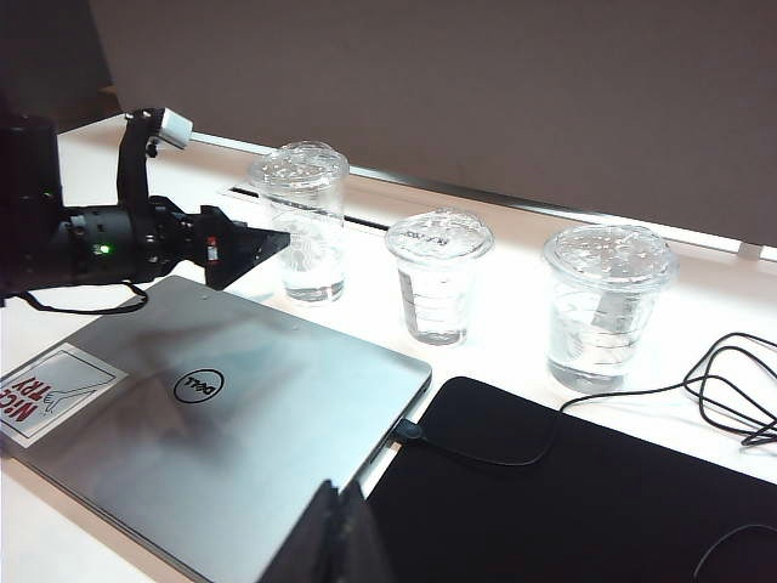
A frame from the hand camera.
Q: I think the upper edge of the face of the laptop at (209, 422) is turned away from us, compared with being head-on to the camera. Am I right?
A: Yep
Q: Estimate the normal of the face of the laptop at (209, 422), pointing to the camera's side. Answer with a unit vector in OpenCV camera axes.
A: (-0.04, -0.82, -0.57)
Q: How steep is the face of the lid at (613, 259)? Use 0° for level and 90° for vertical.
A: 7 degrees
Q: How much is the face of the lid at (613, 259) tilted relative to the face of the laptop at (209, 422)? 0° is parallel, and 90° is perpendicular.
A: 5 degrees
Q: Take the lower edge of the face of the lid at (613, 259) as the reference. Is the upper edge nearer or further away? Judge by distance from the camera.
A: Further away
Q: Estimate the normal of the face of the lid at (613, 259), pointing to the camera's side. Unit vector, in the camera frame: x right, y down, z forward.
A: (-0.08, -0.78, -0.62)
